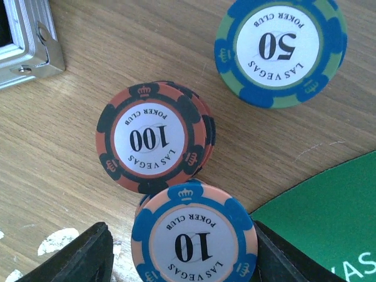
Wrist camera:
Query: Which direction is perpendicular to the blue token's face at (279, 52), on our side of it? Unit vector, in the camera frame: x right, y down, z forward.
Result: (-0.08, 0.02, -1.00)
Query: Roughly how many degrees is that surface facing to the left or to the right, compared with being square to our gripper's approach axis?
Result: To the left by 8 degrees
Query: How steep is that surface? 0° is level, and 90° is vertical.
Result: 2 degrees
